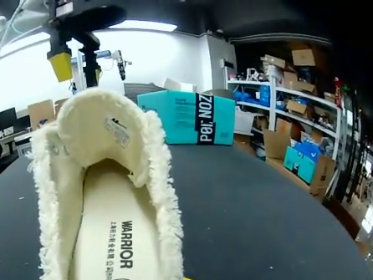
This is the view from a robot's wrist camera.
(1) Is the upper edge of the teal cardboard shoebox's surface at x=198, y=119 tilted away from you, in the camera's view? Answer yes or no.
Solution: No
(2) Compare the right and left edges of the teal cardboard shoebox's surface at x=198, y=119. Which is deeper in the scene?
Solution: Right
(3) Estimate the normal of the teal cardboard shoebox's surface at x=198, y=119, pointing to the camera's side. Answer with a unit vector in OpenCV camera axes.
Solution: x=0.44, y=0.24, z=-0.87
